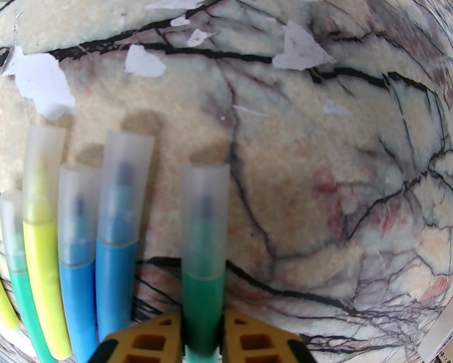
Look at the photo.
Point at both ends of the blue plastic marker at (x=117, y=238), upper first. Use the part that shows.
(x=134, y=133) and (x=113, y=341)
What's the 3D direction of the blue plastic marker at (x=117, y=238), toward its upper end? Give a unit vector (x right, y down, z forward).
(0.22, -0.97, -0.09)
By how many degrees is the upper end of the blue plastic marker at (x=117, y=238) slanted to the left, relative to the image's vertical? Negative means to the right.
-6
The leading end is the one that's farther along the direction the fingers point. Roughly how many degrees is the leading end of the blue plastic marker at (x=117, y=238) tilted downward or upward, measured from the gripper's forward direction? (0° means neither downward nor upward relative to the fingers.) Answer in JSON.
{"direction": "up", "degrees": 70}
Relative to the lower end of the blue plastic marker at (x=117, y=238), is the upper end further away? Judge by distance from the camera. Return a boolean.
False
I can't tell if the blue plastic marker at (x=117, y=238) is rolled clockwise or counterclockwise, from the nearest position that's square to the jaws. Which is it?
CW
